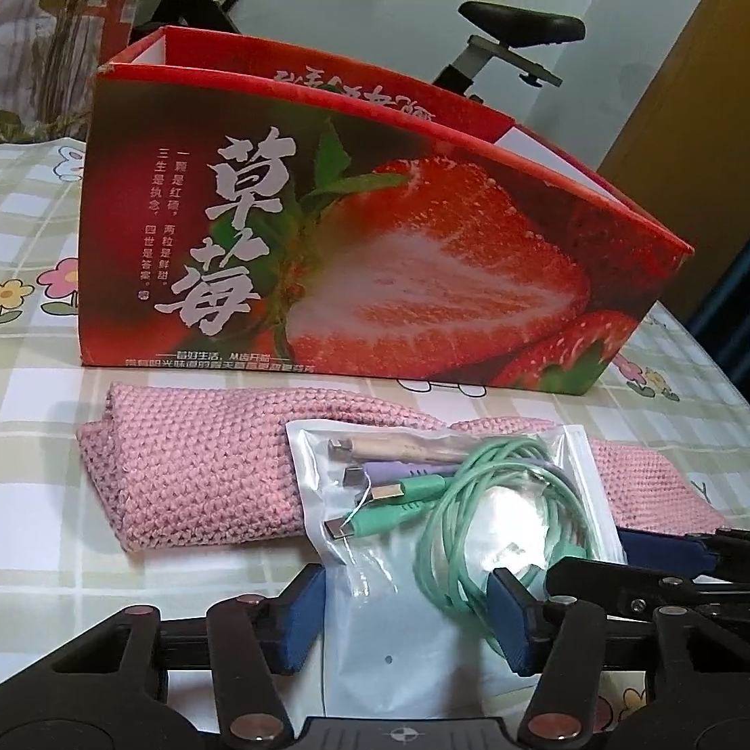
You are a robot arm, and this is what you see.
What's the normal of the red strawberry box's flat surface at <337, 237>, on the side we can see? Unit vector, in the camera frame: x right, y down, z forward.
(0.27, 0.68, -0.68)
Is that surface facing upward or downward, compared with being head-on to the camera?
Down.
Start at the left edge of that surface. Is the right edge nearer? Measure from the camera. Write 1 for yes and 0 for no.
0
